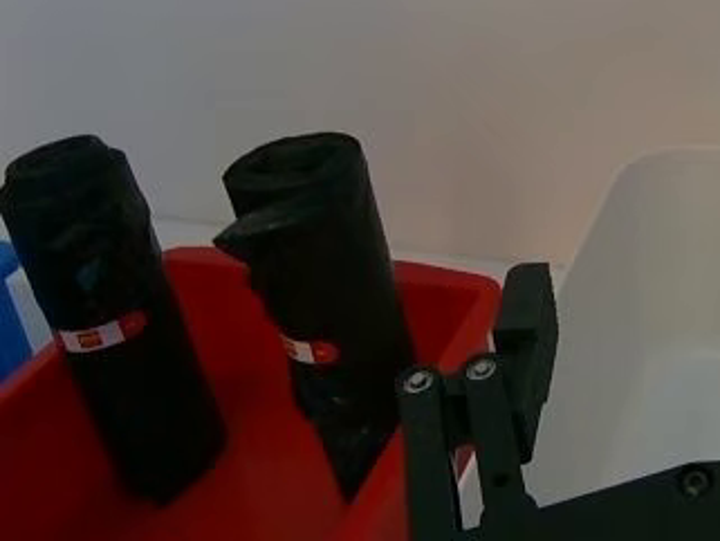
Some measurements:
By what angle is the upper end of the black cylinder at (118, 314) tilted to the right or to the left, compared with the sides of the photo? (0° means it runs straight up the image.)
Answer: left by 21 degrees
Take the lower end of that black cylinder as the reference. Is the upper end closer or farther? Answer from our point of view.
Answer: closer
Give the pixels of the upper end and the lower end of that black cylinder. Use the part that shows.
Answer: (53, 143) and (184, 489)
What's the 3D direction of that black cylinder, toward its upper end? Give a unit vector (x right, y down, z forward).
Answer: x=-0.22, y=-0.78, z=-0.58
